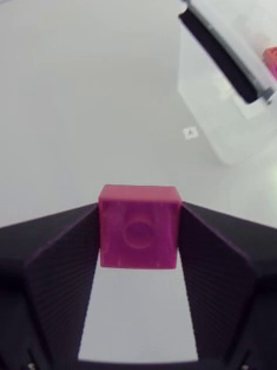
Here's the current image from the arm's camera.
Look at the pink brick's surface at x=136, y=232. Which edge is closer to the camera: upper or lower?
the upper edge
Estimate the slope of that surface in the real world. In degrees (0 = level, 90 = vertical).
29 degrees
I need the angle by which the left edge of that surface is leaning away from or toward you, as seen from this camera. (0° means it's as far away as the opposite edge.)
1 degree away from me
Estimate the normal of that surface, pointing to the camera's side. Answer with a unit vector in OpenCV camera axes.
[-0.01, 0.25, -0.97]
